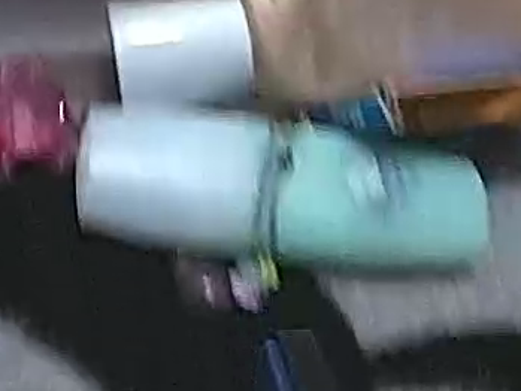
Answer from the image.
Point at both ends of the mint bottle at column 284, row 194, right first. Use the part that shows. column 491, row 219 and column 76, row 167
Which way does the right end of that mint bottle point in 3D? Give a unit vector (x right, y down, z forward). (0.95, 0.12, 0.28)
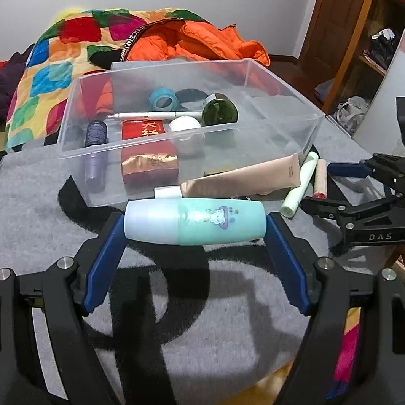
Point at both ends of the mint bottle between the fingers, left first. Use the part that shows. column 123, row 221 and column 266, row 219
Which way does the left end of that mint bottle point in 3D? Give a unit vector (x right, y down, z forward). (-1.00, 0.02, -0.07)
